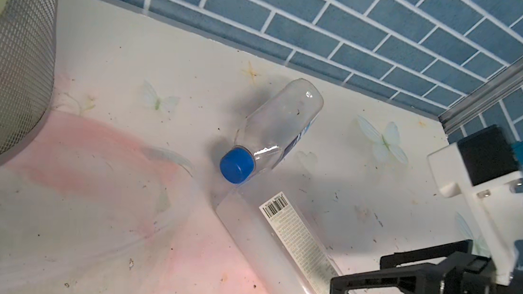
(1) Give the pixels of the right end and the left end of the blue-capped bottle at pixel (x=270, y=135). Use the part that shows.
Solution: (x=319, y=92) and (x=224, y=176)
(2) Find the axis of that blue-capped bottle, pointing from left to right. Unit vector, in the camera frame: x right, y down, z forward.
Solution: x=0.65, y=-0.53, z=0.55
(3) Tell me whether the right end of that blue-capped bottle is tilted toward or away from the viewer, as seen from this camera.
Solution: Away from the viewer
